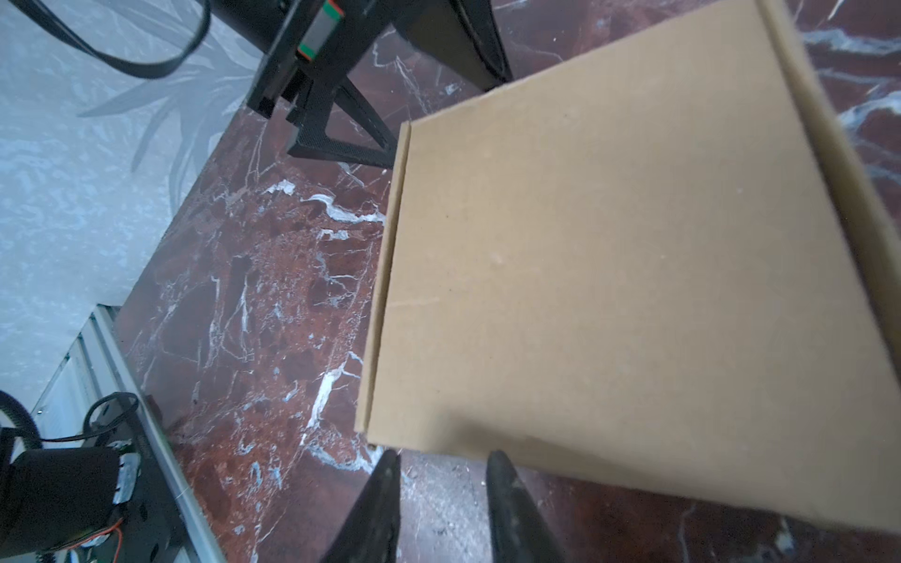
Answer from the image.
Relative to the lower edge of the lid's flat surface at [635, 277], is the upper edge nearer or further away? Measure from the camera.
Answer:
Further away.
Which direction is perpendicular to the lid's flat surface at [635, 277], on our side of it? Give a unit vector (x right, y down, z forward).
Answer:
(-0.45, -0.32, -0.83)
